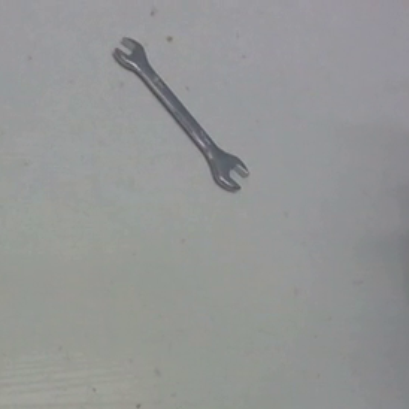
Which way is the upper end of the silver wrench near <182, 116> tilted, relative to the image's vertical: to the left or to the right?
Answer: left
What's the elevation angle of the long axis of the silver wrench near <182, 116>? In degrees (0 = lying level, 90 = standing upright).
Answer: 0 deg
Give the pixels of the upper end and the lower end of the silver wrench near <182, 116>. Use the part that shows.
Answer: <120, 42> and <241, 187>
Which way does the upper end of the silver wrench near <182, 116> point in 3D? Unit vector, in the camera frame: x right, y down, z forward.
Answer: x=-0.64, y=-0.77, z=0.02
